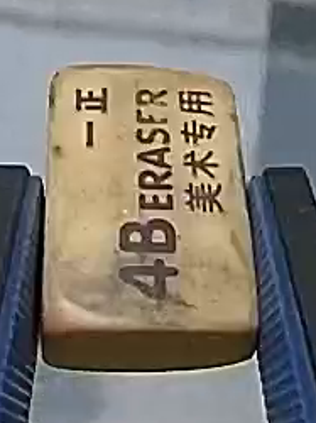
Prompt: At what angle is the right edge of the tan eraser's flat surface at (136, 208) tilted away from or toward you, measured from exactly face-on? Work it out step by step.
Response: Normal (right, down, forward): x=0.02, y=-0.60, z=-0.80
Result: 1 deg away

